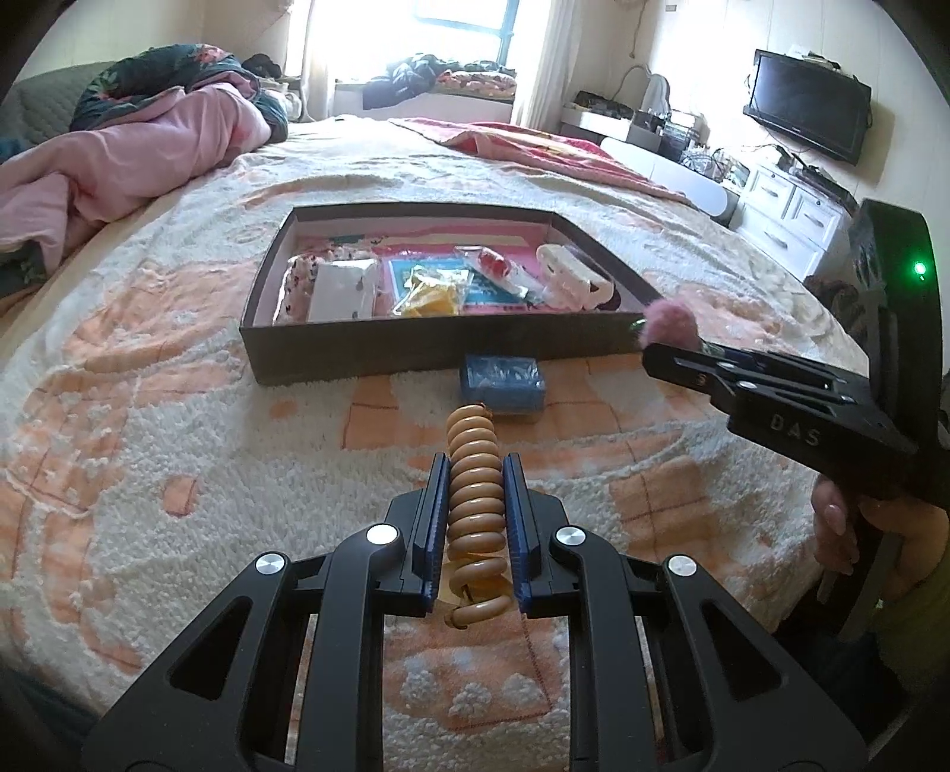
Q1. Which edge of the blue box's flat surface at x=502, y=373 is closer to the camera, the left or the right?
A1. left

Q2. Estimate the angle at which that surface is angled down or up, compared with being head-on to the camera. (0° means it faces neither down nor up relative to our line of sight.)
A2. 50 degrees up

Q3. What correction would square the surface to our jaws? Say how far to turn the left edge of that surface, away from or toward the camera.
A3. turn it 7 degrees away from the camera

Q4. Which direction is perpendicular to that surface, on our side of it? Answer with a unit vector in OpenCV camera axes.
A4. [0.13, -0.73, -0.67]

